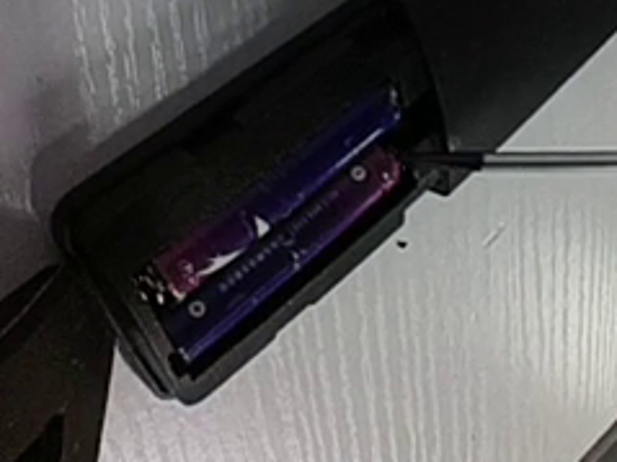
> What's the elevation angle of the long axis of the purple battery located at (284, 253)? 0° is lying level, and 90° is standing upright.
2 degrees.
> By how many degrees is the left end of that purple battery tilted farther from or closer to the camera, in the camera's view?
Closer by 18 degrees.
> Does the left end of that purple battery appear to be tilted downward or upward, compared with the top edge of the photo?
Down.
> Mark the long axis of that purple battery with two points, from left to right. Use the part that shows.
(171, 345) and (396, 158)
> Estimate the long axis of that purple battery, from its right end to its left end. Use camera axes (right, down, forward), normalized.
x=-0.72, y=0.62, z=-0.33
